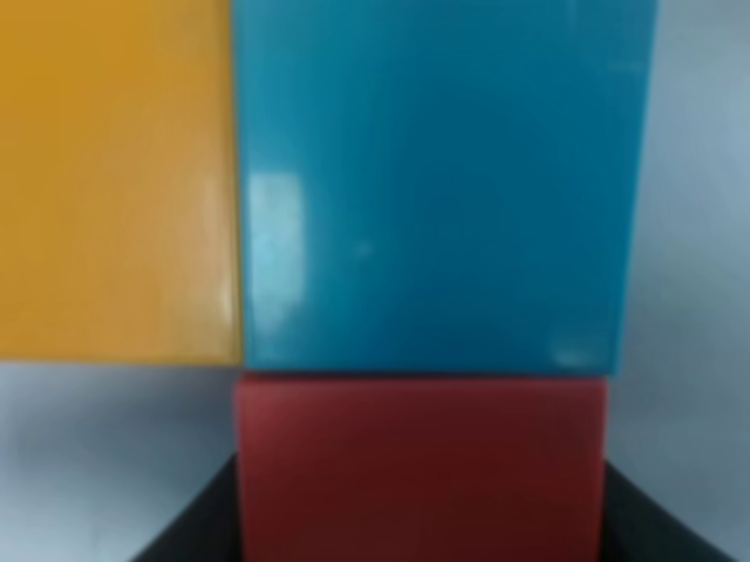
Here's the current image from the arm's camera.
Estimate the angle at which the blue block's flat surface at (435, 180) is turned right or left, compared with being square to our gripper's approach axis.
left by 4°

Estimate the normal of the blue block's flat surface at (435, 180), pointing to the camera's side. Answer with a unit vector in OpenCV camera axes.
[-0.03, 0.21, -0.98]

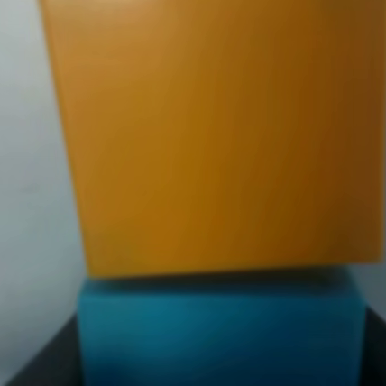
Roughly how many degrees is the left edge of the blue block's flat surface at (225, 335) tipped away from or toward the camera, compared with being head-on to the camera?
away by 1°

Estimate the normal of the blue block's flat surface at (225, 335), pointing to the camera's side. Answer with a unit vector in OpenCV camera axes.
[-0.06, 0.36, -0.93]

